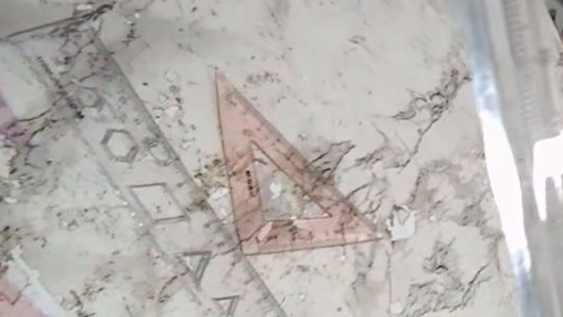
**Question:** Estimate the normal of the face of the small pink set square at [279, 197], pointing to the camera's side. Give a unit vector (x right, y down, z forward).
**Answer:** [0.58, -0.28, -0.76]

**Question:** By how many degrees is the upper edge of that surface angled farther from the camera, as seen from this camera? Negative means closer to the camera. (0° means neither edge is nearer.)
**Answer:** 18

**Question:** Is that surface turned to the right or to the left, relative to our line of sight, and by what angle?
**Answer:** To the right by 36°

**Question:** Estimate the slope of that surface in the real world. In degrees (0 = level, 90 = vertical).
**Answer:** 1°

